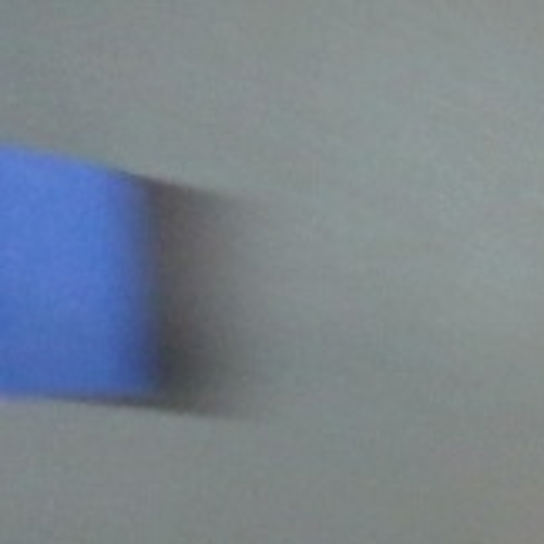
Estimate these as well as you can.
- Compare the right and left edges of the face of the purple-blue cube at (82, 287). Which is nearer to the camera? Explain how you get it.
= Normal (right, down, forward): [0.86, 0.04, -0.51]
Result: left
